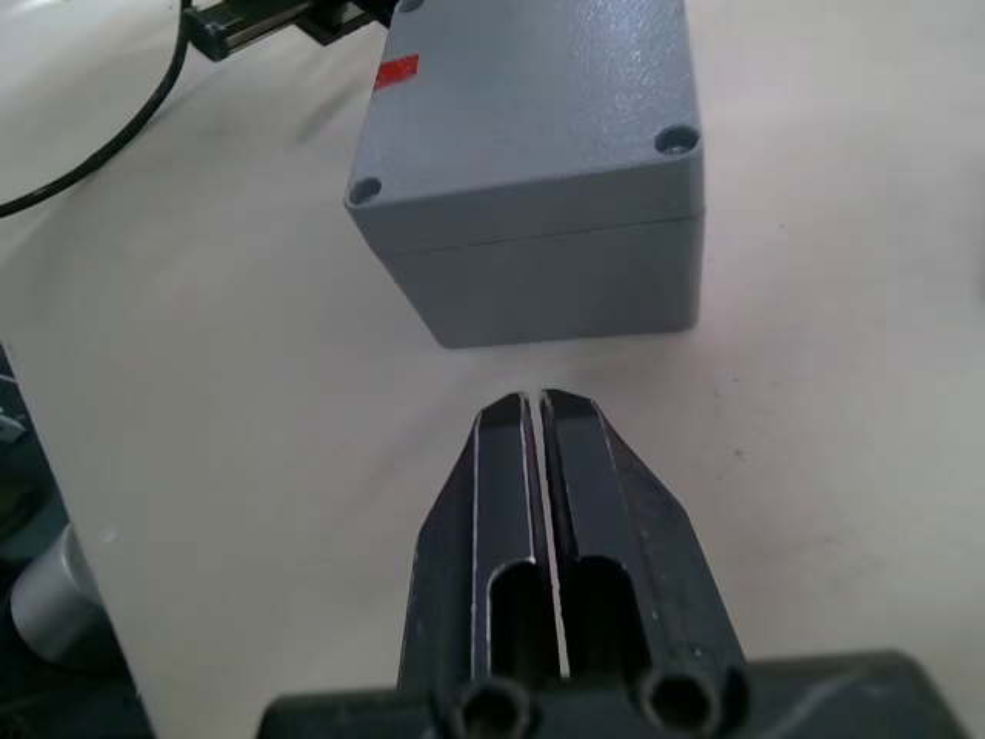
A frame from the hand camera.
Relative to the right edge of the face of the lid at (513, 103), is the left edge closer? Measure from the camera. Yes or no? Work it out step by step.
Normal (right, down, forward): (-0.31, -0.49, -0.82)
Result: no

